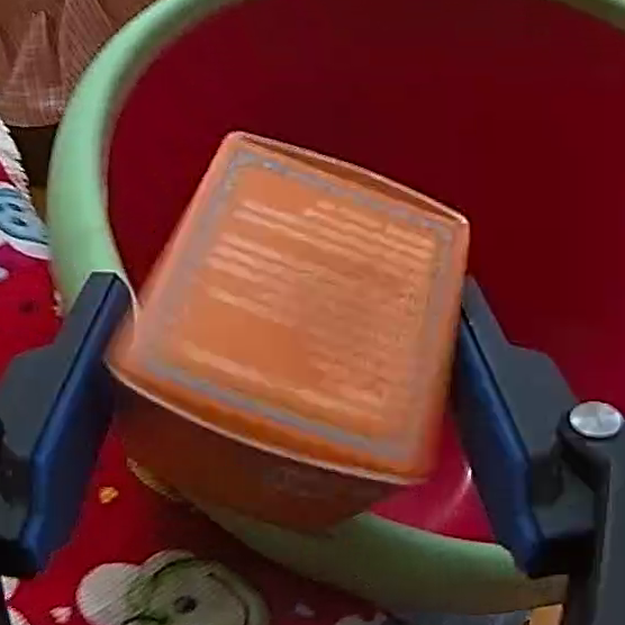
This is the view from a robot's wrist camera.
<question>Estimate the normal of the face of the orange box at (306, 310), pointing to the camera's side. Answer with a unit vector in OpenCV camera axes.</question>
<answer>(0.12, -0.53, -0.84)</answer>
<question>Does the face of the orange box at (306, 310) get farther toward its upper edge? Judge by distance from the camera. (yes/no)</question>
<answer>yes</answer>
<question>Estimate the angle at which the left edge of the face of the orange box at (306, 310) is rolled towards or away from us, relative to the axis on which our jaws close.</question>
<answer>5° towards</answer>
